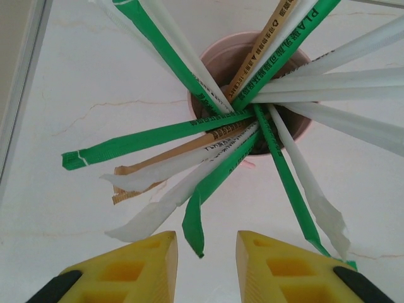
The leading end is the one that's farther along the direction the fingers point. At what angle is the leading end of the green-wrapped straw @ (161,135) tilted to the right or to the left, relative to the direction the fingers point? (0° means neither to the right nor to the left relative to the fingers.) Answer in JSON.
{"direction": "right", "degrees": 36}
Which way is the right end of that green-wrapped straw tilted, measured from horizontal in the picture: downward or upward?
up
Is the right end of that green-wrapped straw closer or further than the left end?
further
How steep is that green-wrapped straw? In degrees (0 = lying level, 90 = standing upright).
52°
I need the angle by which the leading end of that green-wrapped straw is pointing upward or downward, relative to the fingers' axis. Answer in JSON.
{"direction": "down", "degrees": 9}
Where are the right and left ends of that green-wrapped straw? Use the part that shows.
(252,111) and (61,163)
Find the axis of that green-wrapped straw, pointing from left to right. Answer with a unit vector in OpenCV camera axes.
x=0.59, y=-0.24, z=0.77
